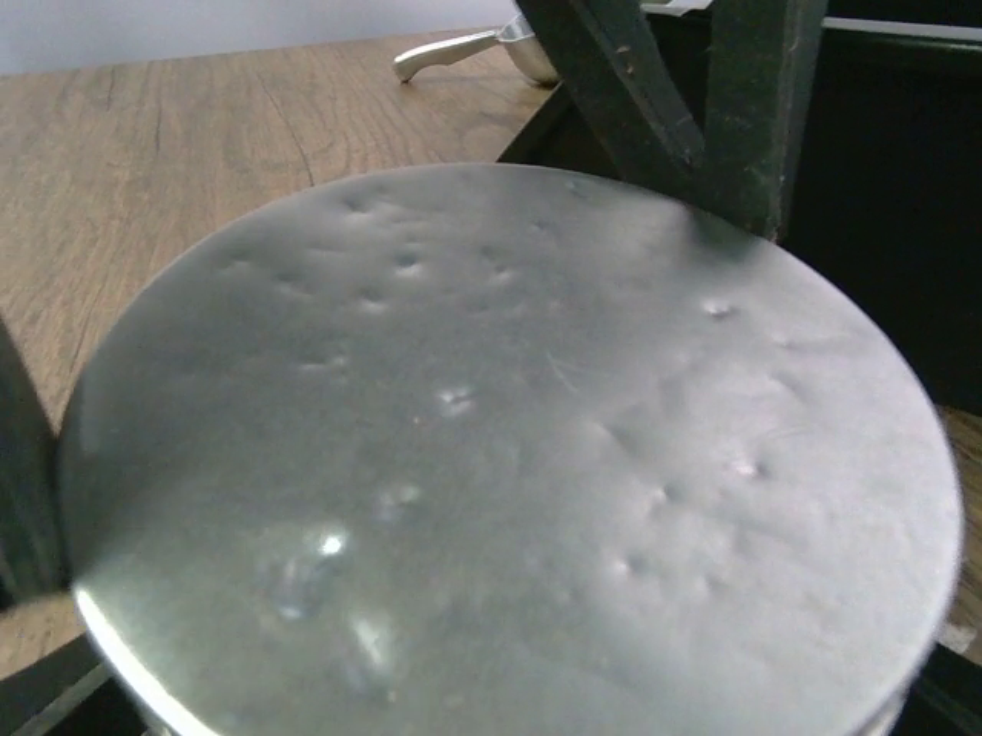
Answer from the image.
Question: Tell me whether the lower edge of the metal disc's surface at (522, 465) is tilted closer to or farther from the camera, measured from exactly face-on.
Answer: closer

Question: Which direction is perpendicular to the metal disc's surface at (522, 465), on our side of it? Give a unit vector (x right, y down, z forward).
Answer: x=-0.02, y=-0.72, z=-0.70

